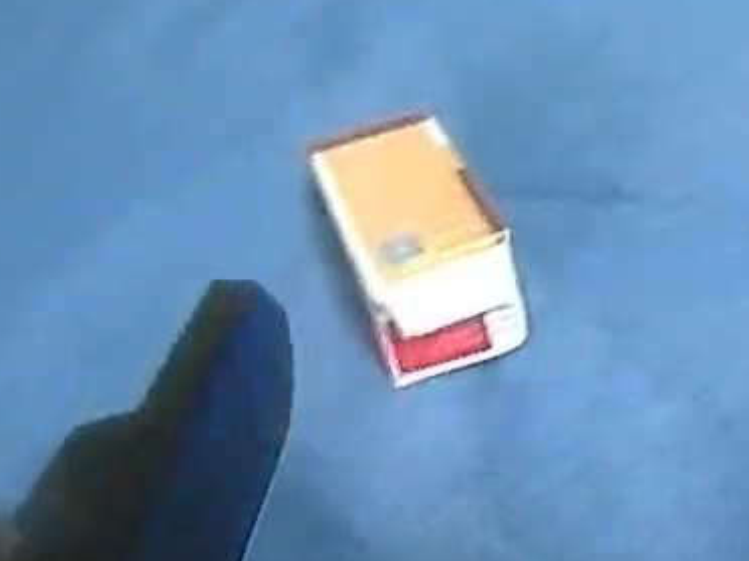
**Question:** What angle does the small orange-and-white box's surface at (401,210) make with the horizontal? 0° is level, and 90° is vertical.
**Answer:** 4 degrees

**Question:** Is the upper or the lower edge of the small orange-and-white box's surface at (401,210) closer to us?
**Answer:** lower

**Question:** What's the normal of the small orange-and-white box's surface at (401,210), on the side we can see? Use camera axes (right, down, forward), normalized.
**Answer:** (-0.24, -0.71, -0.67)

